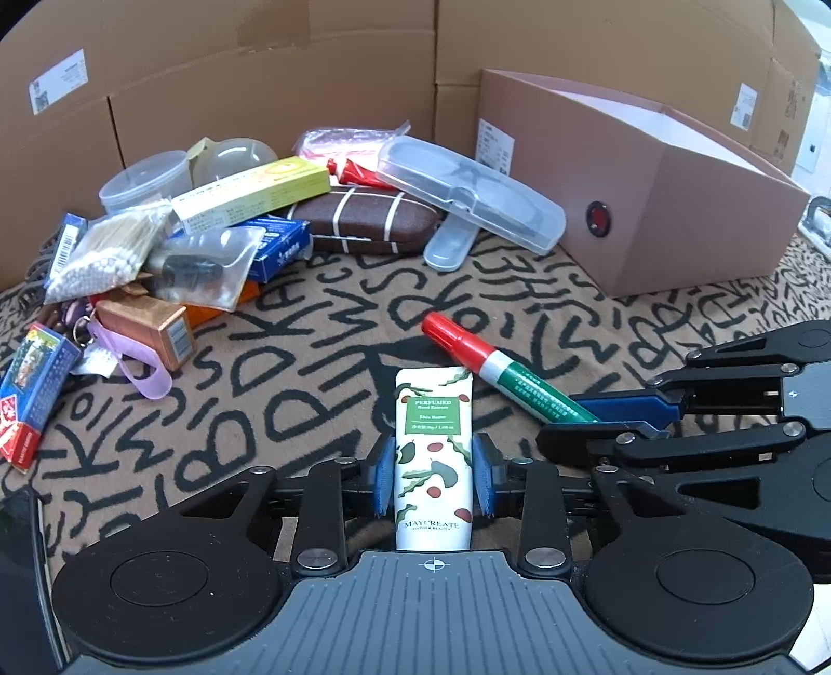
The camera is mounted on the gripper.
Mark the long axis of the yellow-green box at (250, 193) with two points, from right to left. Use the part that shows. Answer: (328, 169) and (175, 222)
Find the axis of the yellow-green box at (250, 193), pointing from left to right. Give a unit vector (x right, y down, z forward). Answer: (0.76, -0.43, 0.49)
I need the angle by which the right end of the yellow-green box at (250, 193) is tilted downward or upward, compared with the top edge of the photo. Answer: 19° up
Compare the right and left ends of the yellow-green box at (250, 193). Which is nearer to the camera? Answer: left
